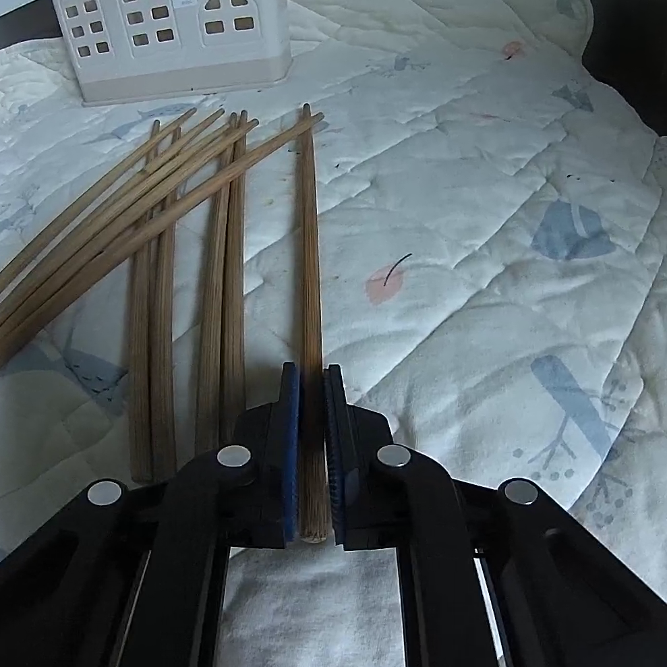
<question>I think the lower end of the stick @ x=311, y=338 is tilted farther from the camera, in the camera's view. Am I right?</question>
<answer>No.</answer>
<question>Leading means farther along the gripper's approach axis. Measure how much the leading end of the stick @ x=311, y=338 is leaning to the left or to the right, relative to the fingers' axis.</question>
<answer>0°.</answer>
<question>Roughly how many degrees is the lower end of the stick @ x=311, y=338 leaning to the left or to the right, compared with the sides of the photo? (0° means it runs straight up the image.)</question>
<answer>1° to the right.</answer>
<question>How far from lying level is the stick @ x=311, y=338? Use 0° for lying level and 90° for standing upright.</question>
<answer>1°.</answer>
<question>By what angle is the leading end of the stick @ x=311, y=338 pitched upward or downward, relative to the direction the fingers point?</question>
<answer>32° upward.</answer>
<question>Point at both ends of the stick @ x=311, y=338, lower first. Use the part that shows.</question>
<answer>x=314, y=542 and x=307, y=132</answer>
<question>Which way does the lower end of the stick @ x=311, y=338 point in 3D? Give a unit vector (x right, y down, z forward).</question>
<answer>[0.05, 0.83, -0.56]</answer>
